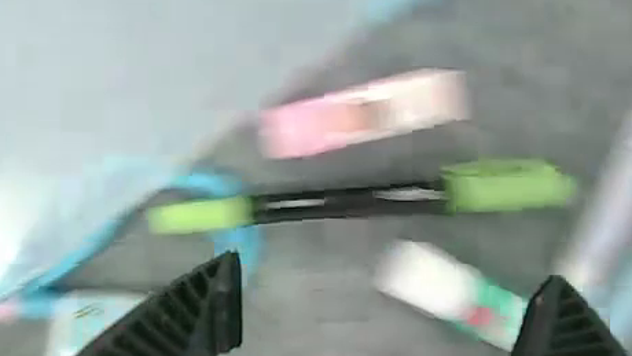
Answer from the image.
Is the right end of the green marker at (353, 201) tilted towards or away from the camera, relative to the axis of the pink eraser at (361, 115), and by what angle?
1 degree away
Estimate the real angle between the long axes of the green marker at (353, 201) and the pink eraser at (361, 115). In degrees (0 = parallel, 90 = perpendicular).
9 degrees
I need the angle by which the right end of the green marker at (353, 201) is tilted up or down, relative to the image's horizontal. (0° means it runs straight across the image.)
6 degrees up
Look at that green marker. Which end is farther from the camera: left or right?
right
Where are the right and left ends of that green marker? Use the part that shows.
(574, 180) and (147, 221)
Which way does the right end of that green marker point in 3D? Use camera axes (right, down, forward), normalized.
(0.98, -0.09, 0.15)
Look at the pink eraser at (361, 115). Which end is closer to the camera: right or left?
left
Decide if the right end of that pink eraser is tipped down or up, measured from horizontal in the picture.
up
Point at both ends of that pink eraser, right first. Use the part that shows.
(467, 89) and (260, 140)
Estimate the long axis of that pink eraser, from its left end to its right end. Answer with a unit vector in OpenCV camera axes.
(0.96, -0.24, 0.14)
